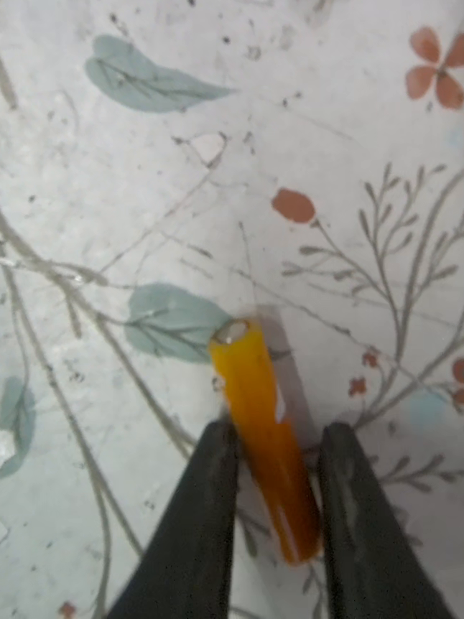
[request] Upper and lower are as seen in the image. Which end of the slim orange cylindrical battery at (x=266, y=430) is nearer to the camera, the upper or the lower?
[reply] Upper.
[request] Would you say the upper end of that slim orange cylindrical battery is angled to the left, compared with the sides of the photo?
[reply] Yes.
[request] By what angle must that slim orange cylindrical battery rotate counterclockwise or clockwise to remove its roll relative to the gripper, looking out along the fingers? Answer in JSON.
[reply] {"turn": "CW", "degrees": 19}
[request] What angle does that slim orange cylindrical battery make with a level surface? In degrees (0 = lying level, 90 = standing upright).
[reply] 1°.
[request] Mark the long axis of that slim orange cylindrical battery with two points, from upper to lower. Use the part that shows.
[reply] (x=230, y=322) and (x=309, y=559)
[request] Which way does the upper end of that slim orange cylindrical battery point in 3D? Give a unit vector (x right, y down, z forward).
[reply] [-0.33, -0.89, -0.32]
